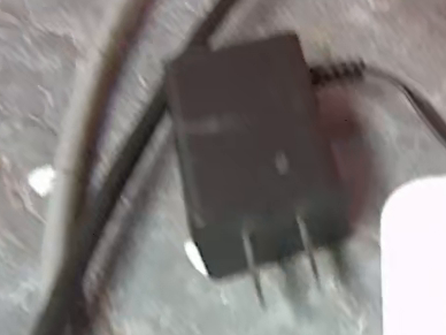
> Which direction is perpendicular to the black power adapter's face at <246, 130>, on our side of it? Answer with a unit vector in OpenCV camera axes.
[-0.19, -0.55, -0.82]
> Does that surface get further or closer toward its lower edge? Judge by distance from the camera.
Closer
